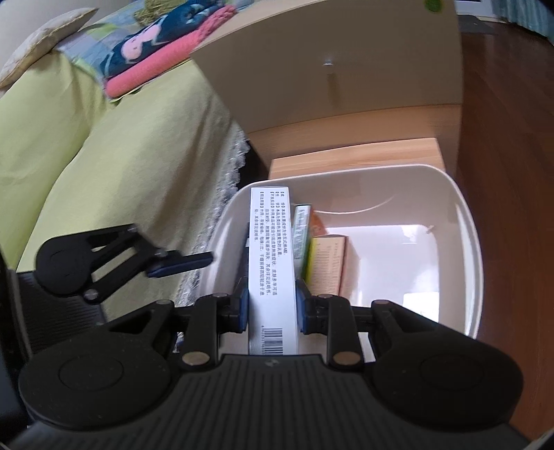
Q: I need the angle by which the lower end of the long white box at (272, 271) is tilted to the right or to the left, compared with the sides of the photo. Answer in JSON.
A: {"direction": "right", "degrees": 1}
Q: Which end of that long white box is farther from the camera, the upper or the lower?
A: upper
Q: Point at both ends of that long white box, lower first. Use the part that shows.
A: (274, 355) and (271, 186)
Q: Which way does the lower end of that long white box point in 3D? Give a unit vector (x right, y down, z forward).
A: (0.02, 0.84, -0.55)
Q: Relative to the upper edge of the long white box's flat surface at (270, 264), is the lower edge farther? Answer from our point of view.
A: no
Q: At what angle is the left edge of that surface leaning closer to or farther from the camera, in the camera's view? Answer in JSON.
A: {"direction": "none", "degrees": 0}
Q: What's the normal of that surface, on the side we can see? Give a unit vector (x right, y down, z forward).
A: (0.03, -0.55, -0.84)
